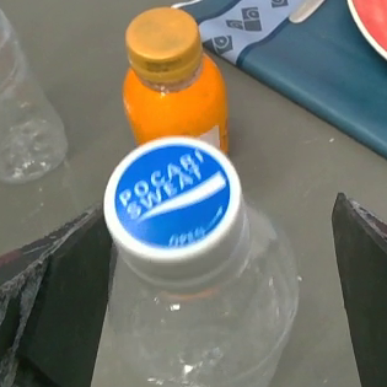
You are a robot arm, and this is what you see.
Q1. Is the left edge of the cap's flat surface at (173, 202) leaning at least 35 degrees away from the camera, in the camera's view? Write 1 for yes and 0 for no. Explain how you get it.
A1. Normal (right, down, forward): (-0.20, -0.34, -0.92)
Result: 0

